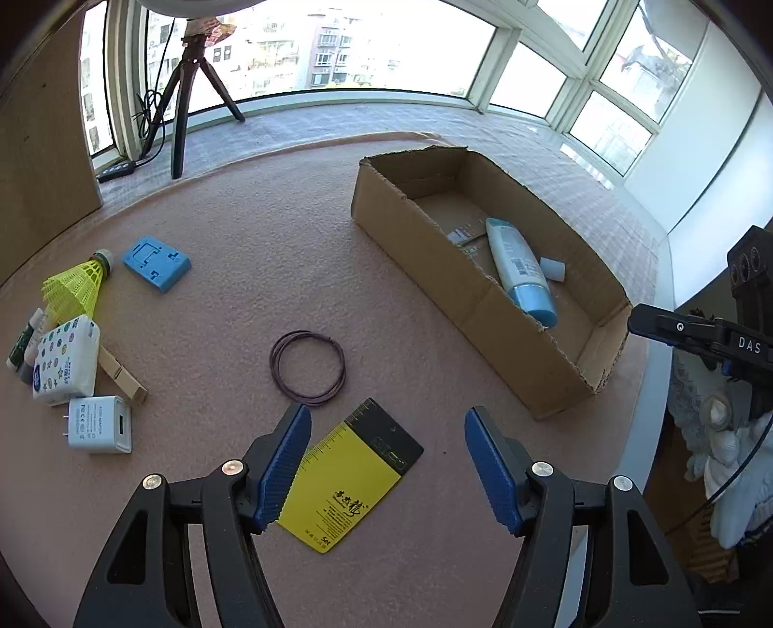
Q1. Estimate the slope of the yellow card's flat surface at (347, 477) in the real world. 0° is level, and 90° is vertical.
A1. 0°

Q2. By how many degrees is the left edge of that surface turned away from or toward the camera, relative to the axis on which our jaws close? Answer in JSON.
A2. {"direction": "toward", "degrees": 12}

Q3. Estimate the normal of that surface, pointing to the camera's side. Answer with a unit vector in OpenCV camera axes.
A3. (0.22, -0.55, -0.81)

